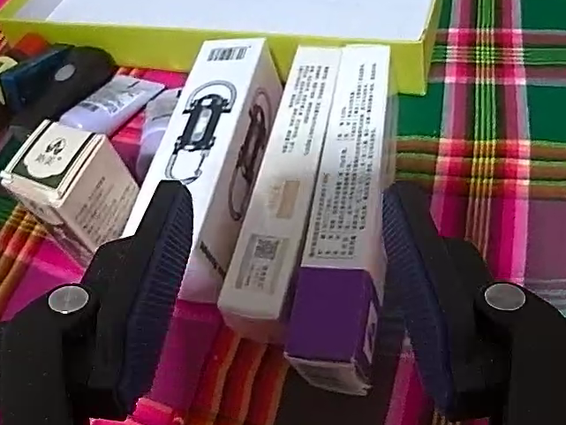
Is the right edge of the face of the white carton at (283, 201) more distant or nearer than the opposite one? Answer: Nearer.
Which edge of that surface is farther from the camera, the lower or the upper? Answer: Upper.
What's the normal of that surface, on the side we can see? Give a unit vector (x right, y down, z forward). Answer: [-0.16, -0.50, -0.85]
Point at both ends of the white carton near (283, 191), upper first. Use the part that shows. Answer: (320, 45) and (243, 336)
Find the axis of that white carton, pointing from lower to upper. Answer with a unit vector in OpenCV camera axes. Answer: [0.22, -0.86, 0.47]
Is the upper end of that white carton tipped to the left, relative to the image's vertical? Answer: No.
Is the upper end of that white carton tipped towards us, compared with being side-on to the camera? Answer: No.
